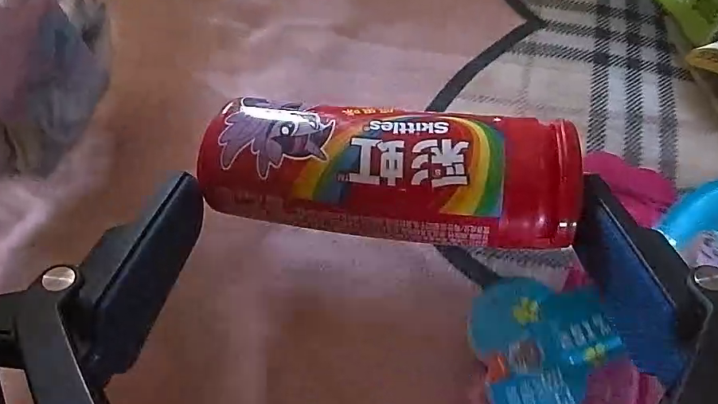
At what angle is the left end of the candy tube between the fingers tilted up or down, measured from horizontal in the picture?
up by 5°
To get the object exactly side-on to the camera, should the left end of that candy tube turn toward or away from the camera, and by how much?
turn it toward the camera by 10°
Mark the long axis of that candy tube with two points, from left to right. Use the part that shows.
(x=197, y=151) and (x=583, y=186)
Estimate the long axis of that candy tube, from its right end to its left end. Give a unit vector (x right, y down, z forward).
x=-0.97, y=-0.11, z=0.21
